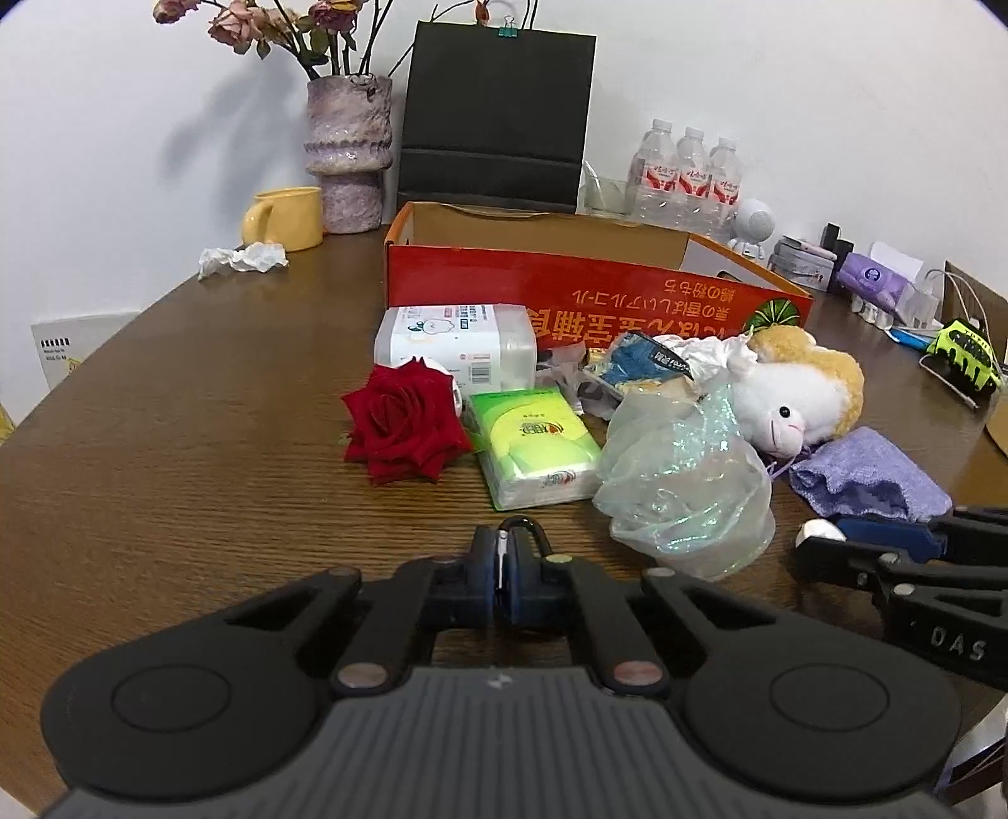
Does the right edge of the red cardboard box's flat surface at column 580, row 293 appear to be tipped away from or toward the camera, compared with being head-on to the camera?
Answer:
Away from the camera
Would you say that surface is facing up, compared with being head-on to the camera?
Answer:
No
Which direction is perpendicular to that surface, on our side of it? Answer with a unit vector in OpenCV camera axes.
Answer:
x=0.12, y=0.54, z=-0.83
